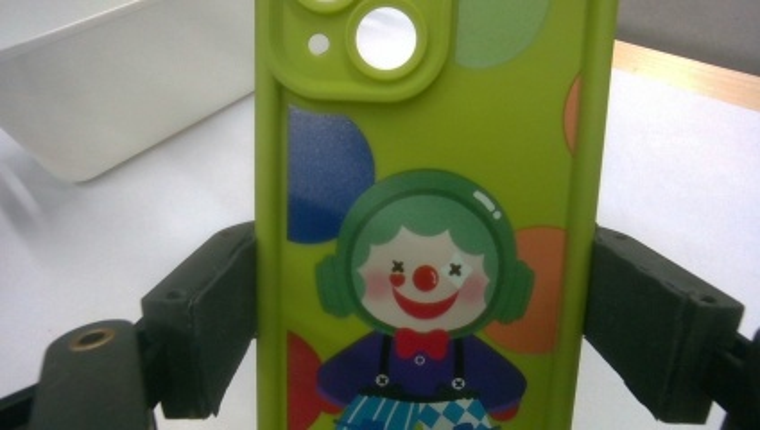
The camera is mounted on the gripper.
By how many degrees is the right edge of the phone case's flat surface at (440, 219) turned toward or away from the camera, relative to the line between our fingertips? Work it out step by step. Normal (right, down, forward): [-0.03, 0.12, -0.99]
Line between the fingertips: [1.00, 0.01, 0.01]
Result: 2 degrees toward.
